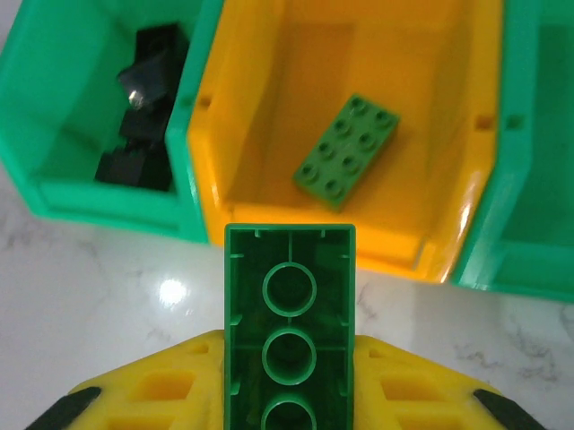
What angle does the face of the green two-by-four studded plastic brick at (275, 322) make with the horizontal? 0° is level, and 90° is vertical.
11°
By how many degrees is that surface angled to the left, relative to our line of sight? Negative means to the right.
3
